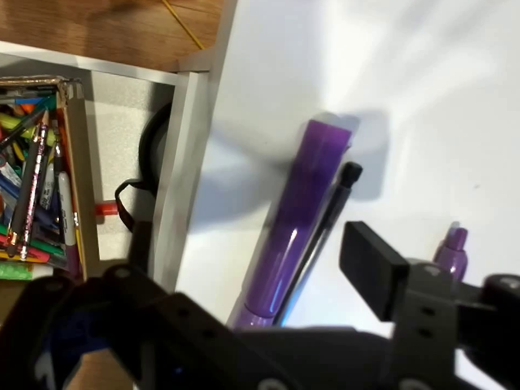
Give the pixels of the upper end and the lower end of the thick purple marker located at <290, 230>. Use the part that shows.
<330, 125> and <251, 334>
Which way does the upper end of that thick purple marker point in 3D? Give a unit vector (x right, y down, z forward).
x=0.33, y=-0.94, z=-0.11
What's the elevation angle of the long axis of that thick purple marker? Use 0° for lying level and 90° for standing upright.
3°
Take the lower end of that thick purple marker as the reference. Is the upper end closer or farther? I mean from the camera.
closer
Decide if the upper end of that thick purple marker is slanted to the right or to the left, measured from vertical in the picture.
right
